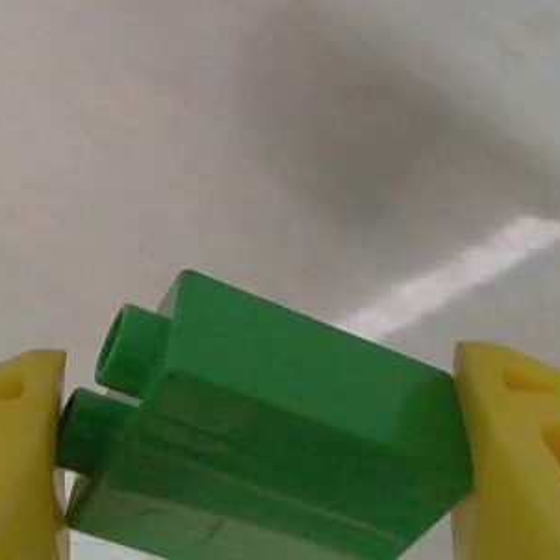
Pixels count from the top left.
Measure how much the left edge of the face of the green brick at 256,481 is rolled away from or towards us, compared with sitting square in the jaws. 0°.
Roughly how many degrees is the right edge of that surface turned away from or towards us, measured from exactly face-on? 0°.
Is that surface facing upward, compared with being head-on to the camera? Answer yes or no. No.
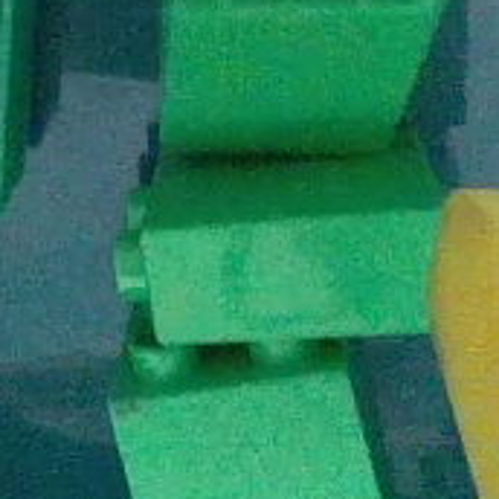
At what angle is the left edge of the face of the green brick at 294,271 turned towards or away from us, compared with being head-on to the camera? 3° towards.
